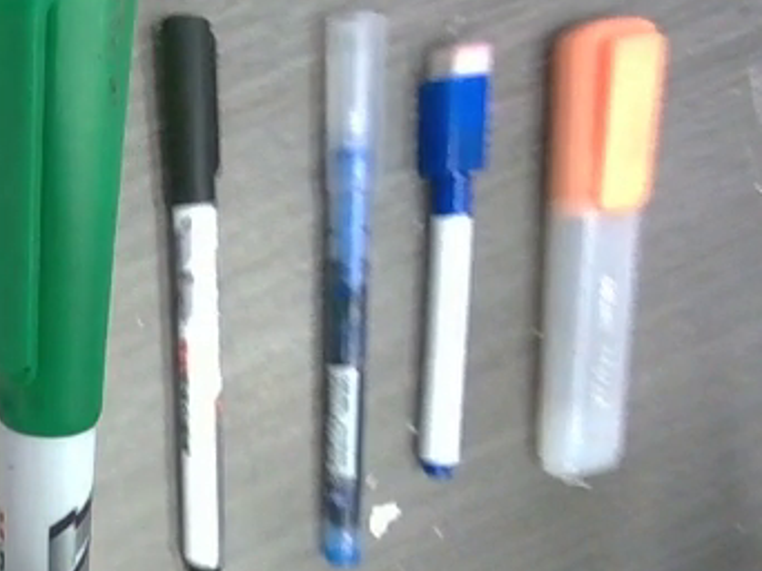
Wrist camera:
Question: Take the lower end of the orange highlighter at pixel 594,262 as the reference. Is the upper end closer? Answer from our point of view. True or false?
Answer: True

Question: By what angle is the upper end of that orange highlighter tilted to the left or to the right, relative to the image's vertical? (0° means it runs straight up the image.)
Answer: To the right by 6°

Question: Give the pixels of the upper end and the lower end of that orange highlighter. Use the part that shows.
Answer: 620,16 and 572,478

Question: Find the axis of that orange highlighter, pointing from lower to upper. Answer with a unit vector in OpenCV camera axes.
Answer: (-0.03, -0.99, -0.17)

